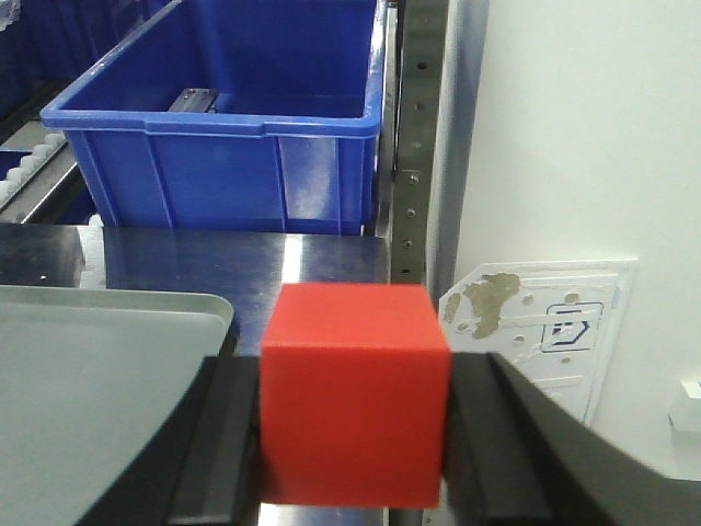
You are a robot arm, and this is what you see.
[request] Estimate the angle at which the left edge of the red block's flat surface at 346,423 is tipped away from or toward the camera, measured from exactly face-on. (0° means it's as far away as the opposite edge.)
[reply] 6 degrees toward
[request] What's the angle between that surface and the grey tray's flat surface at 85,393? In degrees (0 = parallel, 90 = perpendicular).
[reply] 81 degrees
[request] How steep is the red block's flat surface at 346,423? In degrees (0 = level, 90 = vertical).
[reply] 83 degrees
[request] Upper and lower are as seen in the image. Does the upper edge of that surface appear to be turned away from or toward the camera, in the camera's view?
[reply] toward
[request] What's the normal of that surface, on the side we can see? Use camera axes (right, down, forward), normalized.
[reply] [0.09, 0.43, -0.90]
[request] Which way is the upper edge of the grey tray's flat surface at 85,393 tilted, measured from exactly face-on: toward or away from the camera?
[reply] away
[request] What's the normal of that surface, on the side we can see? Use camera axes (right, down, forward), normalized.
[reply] [0.02, -0.83, -0.56]
